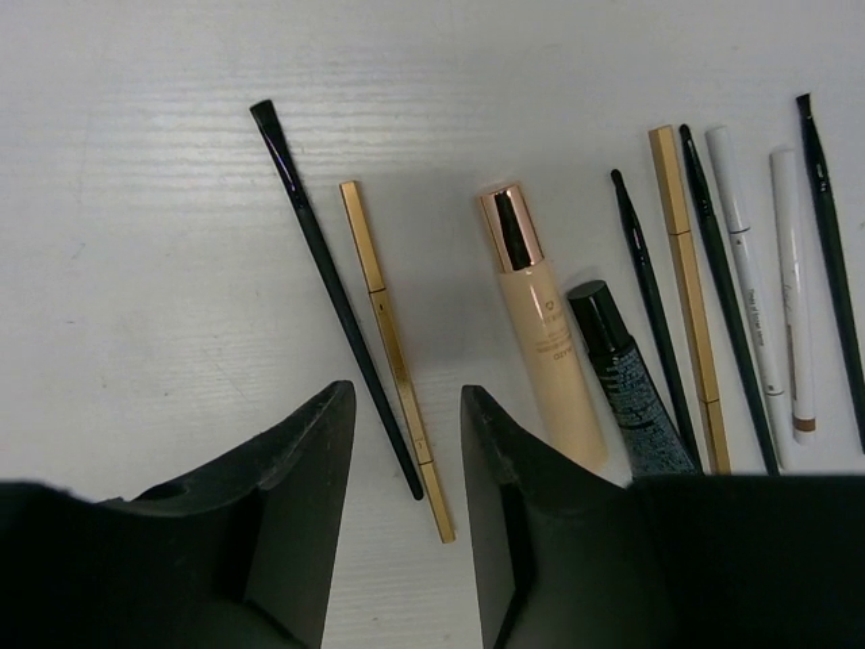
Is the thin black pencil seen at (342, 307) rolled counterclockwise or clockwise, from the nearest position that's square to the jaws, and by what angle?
Counterclockwise by 23°
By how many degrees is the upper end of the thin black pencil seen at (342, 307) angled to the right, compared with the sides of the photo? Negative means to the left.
-22
